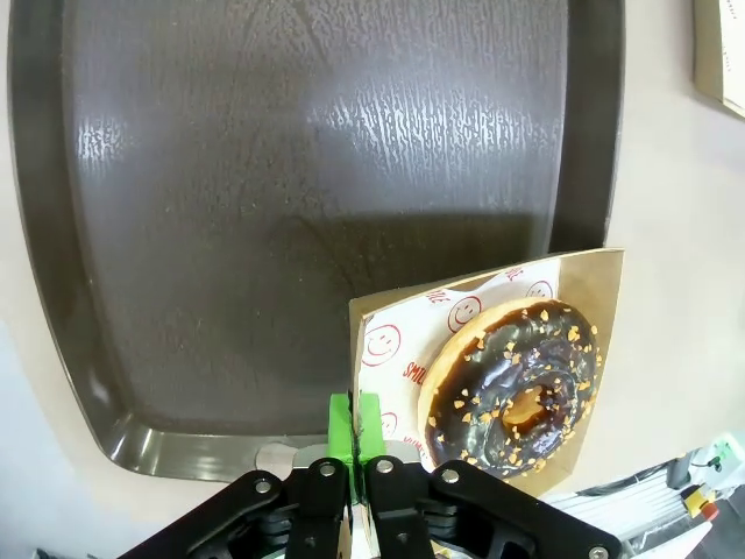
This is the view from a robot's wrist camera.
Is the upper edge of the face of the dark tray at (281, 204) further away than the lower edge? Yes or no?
no

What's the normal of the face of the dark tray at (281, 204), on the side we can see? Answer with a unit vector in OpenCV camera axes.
[0.10, 0.39, -0.91]

